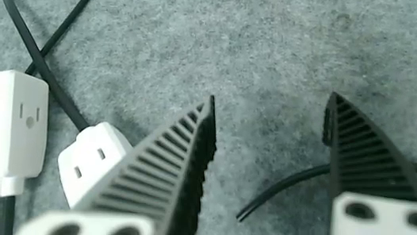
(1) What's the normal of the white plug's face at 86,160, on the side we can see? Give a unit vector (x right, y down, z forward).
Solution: (-0.37, -0.43, -0.82)
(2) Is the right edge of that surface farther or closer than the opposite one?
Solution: Closer
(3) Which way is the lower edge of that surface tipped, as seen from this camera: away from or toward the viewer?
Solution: Toward
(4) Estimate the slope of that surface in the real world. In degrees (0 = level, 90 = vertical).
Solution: 13 deg
